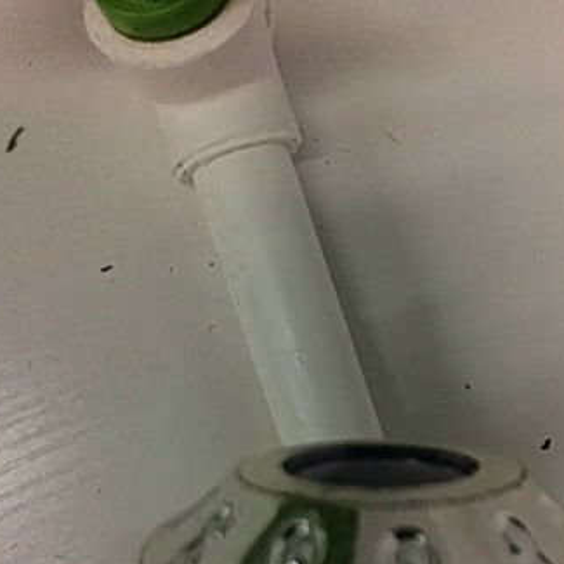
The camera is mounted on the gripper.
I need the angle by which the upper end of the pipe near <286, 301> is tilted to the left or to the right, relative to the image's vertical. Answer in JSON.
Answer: {"direction": "left", "degrees": 18}
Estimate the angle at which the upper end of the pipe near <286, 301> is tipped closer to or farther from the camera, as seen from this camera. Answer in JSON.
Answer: {"direction": "farther", "degrees": 1}
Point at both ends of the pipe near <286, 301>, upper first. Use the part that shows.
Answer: <240, 150> and <335, 452>
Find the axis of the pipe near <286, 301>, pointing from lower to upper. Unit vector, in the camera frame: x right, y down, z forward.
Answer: [-0.30, -0.95, 0.04]
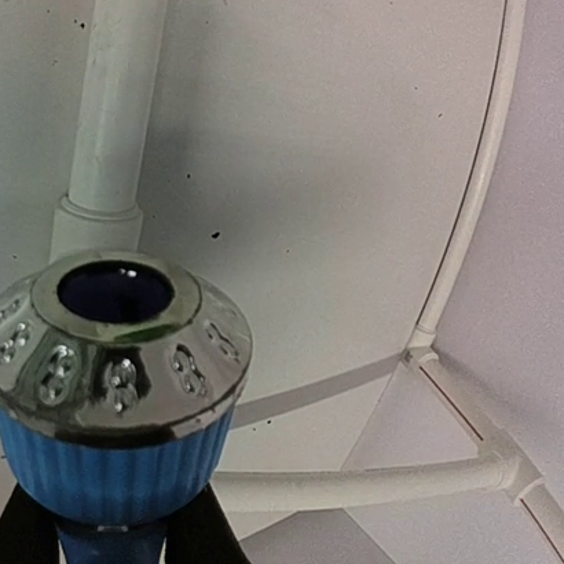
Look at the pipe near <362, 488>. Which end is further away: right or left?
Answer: Right.
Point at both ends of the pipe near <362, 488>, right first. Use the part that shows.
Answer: <512, 464> and <212, 495>
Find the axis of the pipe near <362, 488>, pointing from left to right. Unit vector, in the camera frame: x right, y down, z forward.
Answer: [0.90, 0.12, 0.42]
